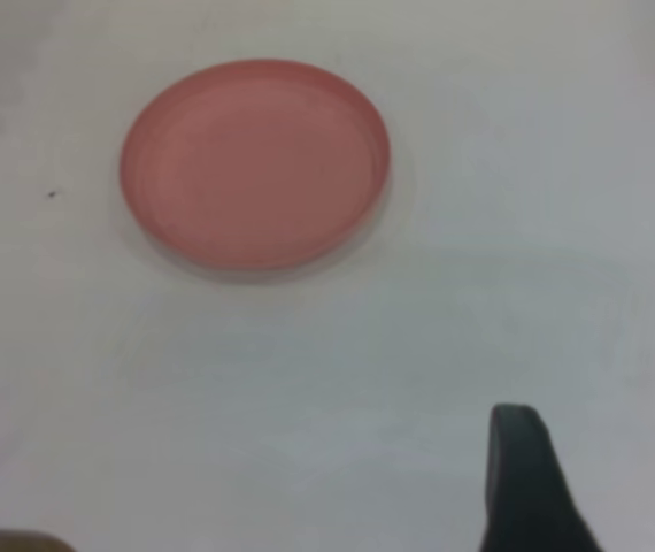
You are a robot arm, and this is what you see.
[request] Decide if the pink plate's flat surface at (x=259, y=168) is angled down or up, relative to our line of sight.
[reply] Up.
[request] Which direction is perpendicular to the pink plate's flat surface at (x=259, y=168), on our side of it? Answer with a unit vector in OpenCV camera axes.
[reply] x=-0.03, y=-0.51, z=-0.86
